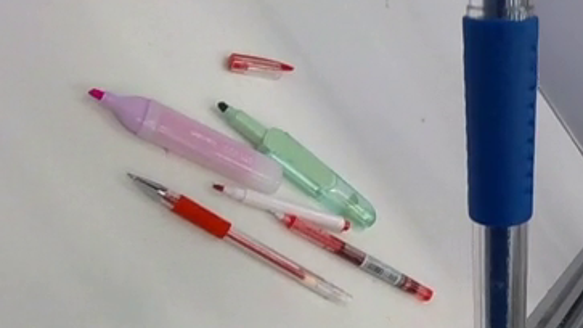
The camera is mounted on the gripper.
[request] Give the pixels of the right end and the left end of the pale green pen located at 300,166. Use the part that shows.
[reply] 373,224 and 220,101
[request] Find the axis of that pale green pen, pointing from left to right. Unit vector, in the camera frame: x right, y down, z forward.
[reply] x=0.77, y=0.63, z=0.07
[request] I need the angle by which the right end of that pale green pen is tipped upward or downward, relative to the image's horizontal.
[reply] Down by 39°
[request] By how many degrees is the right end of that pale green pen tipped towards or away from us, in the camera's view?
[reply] Away by 5°
